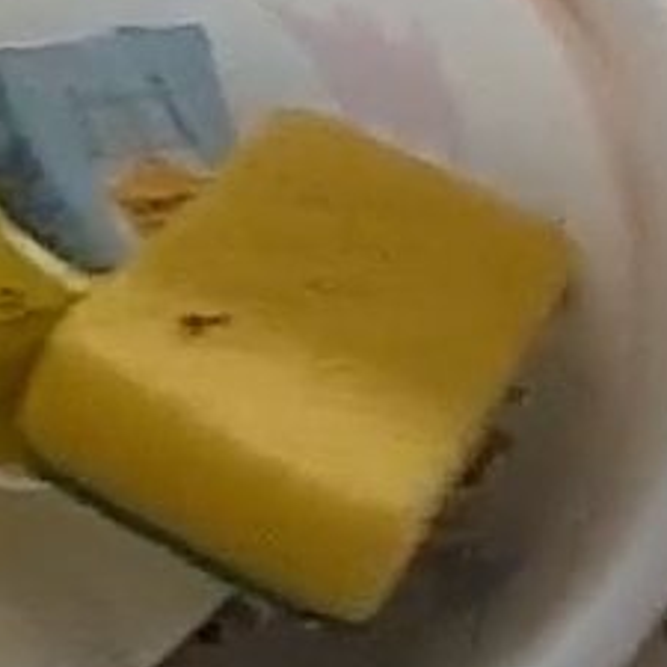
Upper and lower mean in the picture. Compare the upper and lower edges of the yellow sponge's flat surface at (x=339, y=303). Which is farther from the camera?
Upper.
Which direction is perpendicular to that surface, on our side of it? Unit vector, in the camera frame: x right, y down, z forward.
[0.25, -0.69, -0.67]
